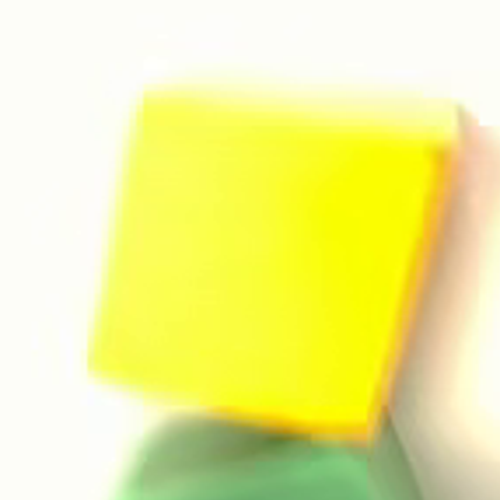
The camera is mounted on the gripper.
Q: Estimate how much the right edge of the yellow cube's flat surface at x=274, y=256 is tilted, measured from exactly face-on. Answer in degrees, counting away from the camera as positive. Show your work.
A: Normal (right, down, forward): (-0.17, 0.10, -0.98)
Result: -9
